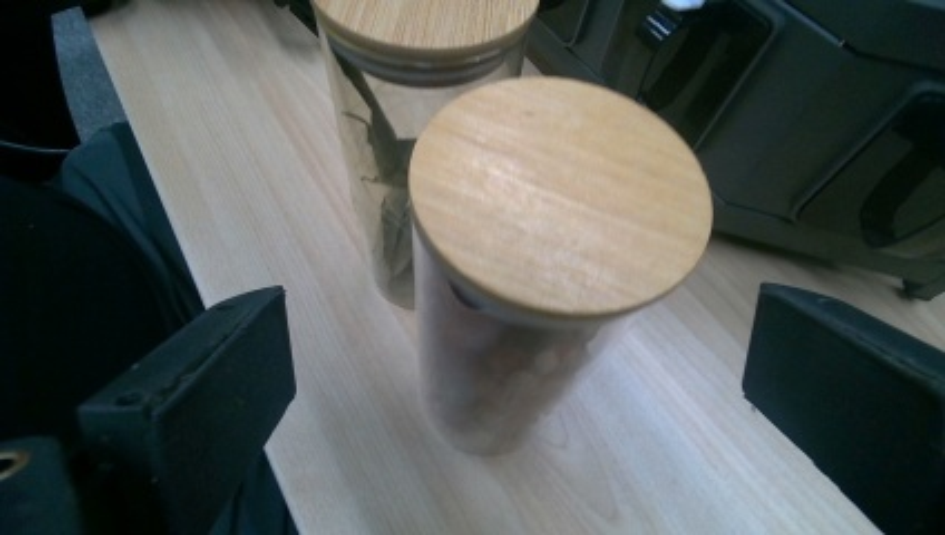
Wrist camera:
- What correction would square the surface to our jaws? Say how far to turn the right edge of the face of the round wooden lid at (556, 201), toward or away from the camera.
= turn it toward the camera by 3 degrees
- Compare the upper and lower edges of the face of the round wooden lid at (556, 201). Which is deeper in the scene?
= the upper edge
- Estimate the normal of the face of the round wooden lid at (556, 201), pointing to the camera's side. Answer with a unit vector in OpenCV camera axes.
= (0.07, -0.50, -0.87)
